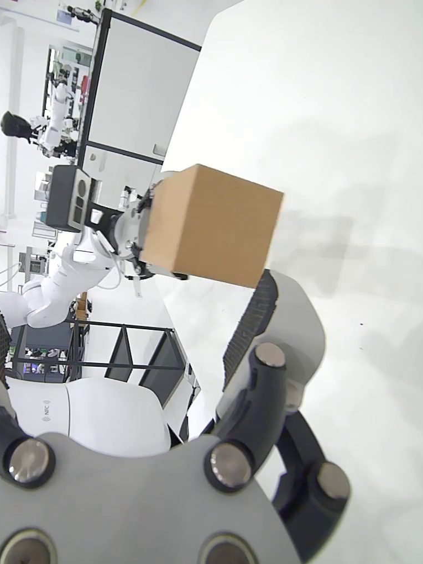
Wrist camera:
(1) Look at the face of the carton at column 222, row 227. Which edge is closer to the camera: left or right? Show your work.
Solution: Normal (right, down, forward): (0.33, 0.21, -0.92)
Result: The left edge
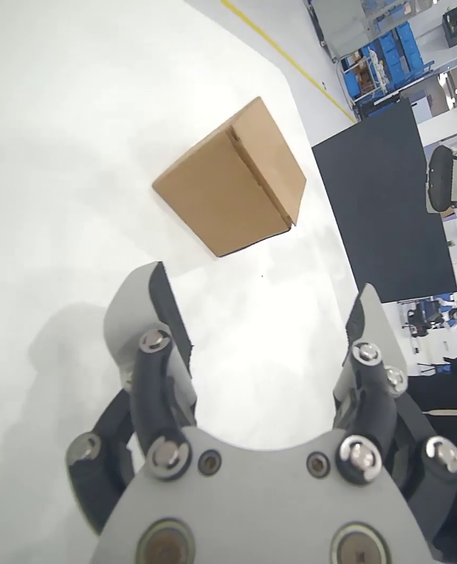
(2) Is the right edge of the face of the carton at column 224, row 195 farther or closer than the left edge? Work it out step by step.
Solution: Normal (right, down, forward): (-0.31, 0.72, -0.62)
Result: Closer
